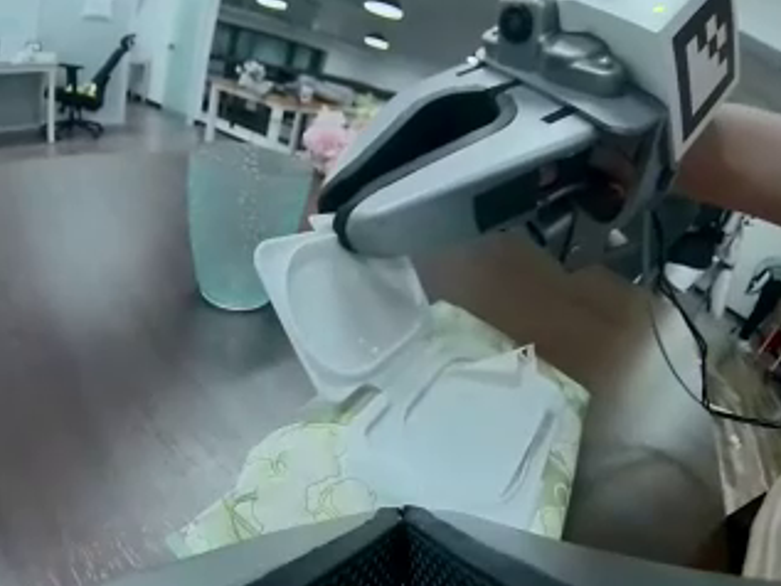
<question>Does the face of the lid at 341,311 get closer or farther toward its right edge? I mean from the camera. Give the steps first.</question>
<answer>Normal (right, down, forward): x=0.61, y=-0.10, z=-0.79
Result: Farther</answer>
